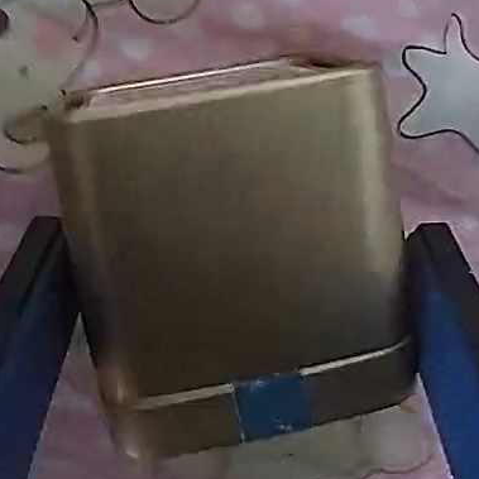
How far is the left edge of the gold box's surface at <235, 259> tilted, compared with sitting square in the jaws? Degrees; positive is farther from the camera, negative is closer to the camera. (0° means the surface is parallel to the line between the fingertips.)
-4
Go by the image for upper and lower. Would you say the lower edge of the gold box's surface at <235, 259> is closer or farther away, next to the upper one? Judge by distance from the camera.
Farther away.
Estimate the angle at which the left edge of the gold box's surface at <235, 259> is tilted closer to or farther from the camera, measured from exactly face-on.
Closer by 5 degrees.
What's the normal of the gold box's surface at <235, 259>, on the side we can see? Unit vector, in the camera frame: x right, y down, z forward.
x=0.09, y=0.16, z=-0.98
